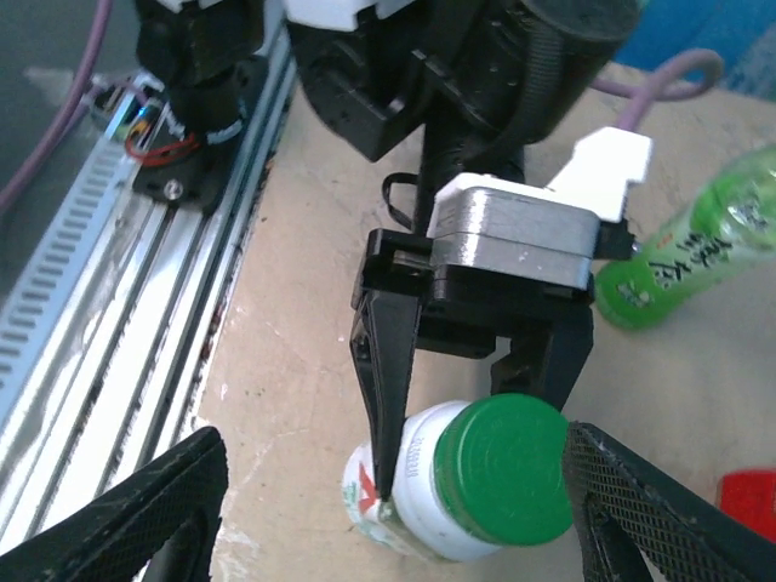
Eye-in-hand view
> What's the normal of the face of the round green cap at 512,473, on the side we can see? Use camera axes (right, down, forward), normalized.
(0.17, -0.29, -0.94)
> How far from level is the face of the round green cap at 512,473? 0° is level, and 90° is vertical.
9°
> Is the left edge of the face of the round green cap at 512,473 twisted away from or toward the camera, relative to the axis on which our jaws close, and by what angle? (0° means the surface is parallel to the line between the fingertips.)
toward the camera by 11°
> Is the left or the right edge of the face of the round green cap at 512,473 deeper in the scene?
the right edge
